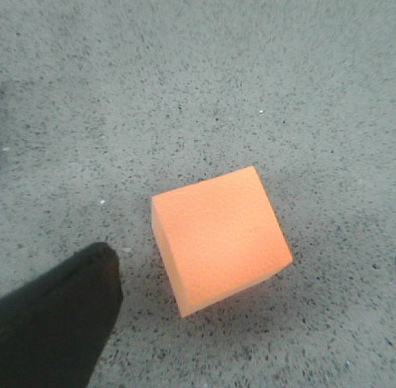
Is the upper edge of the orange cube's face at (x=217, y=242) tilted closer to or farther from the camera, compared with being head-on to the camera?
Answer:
farther
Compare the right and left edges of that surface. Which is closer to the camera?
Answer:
left
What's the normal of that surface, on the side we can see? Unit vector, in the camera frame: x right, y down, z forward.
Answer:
[0.09, -0.36, -0.93]
